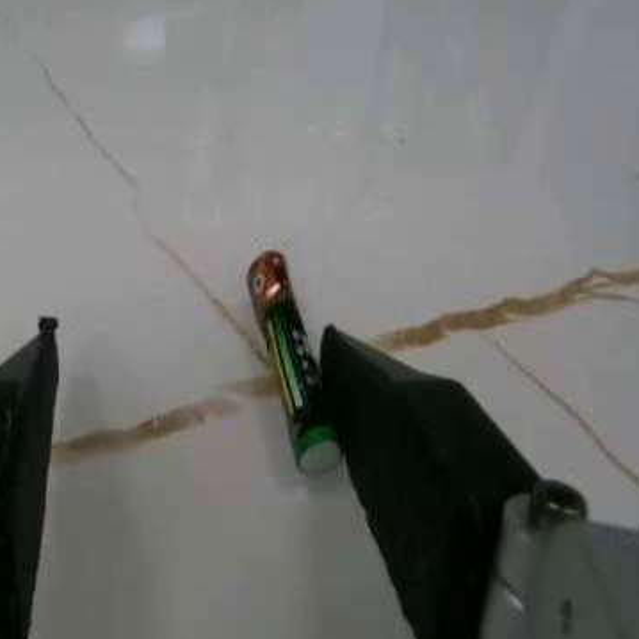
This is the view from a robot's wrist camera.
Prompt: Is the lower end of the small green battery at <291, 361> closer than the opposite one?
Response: yes

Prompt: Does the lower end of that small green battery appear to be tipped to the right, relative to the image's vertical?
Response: yes

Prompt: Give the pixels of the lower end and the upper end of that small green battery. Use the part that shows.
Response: <321, 470> and <261, 254>

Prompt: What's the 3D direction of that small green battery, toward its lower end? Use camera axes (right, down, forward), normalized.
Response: x=0.32, y=0.75, z=-0.58

